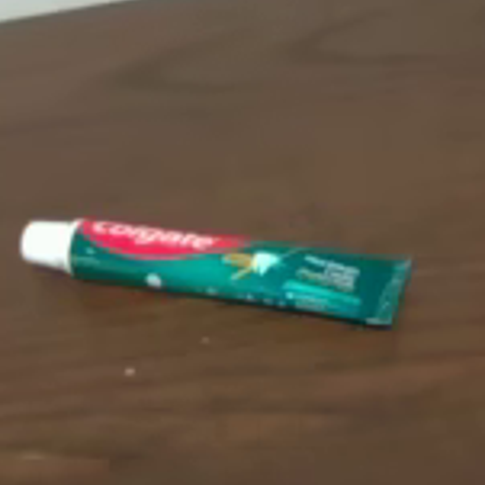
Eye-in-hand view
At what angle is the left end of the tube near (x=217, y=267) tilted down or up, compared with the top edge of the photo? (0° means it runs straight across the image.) 9° up
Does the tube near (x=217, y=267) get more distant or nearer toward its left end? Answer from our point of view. more distant
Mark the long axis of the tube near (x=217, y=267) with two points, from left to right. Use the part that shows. (x=23, y=237) and (x=406, y=296)
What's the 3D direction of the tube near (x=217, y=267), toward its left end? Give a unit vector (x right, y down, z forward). (-0.93, -0.14, 0.33)
